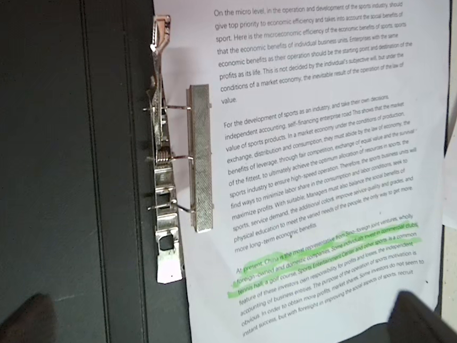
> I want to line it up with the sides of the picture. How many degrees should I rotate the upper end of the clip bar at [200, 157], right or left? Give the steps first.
Ends: upper [199, 84]; lower [202, 232]
Result: Turn it right by 1°
